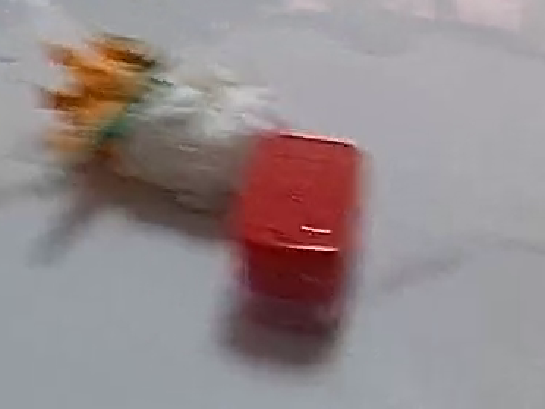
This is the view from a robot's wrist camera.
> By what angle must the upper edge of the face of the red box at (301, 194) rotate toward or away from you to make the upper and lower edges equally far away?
turn it toward me by 59 deg
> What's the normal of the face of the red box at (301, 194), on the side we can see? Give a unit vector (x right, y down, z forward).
[0.03, -0.85, -0.53]
